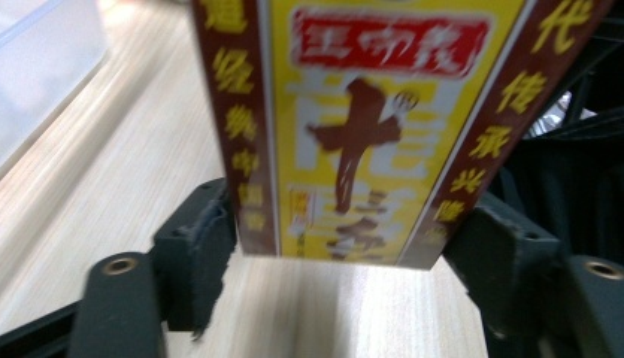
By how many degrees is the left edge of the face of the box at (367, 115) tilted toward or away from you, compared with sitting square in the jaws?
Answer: 4° away from me
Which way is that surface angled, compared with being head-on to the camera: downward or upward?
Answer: downward
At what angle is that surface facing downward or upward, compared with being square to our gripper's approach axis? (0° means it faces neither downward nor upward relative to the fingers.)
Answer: 27° downward
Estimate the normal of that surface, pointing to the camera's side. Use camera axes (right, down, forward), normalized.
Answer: x=-0.05, y=0.70, z=-0.71
